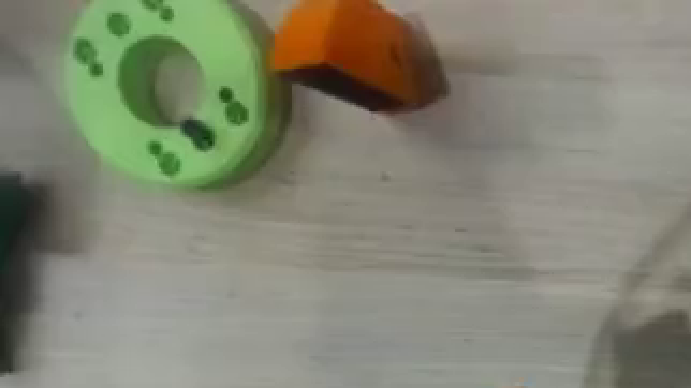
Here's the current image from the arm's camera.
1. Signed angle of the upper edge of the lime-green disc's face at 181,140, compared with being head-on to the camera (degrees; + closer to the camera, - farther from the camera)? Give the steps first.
Normal (right, down, forward): [-0.43, -0.06, -0.90]
Result: -7
